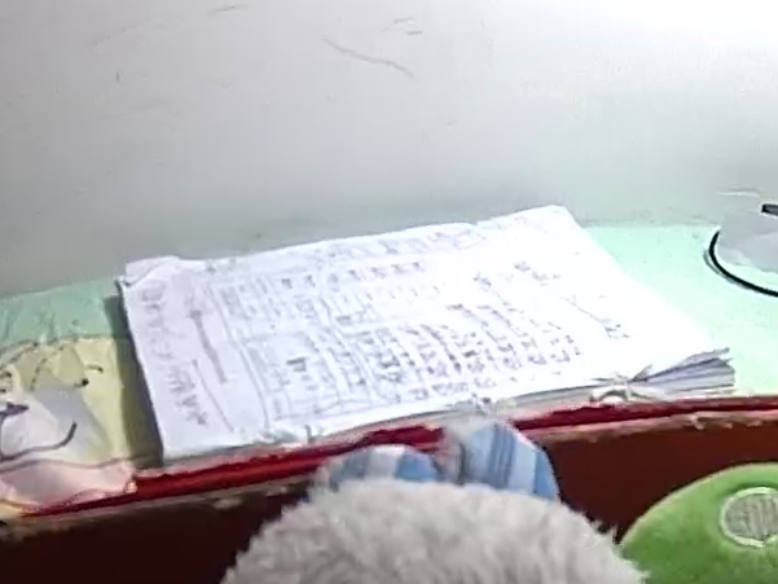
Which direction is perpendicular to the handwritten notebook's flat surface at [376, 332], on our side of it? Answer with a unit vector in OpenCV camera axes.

x=0.03, y=-0.91, z=-0.40

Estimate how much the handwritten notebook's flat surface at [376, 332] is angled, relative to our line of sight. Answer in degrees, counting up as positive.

64

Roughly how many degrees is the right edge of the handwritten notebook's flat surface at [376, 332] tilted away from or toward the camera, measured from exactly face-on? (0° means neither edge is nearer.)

2° away from the camera

